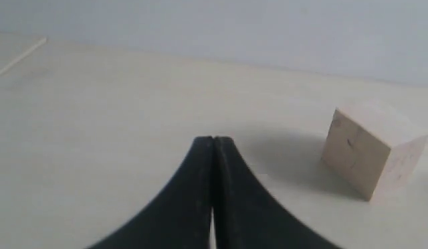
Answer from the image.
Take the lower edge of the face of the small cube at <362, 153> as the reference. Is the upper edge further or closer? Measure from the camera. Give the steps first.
Normal (right, down, forward): (-0.83, 0.18, -0.52)
Result: Closer.
